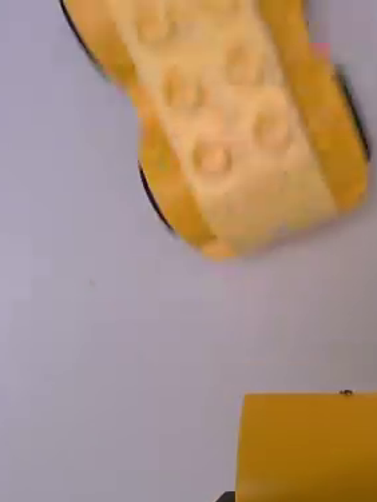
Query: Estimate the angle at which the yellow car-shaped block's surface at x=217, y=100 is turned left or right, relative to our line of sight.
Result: left by 14 degrees
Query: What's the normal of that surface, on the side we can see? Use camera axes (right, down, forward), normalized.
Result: (-0.29, 0.07, -0.96)
